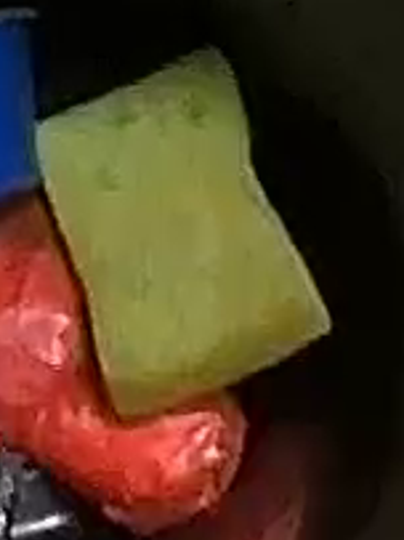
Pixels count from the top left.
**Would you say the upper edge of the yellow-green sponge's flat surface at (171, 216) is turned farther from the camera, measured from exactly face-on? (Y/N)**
Y

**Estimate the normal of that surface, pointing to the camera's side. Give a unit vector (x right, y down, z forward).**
x=0.07, y=-0.29, z=-0.95

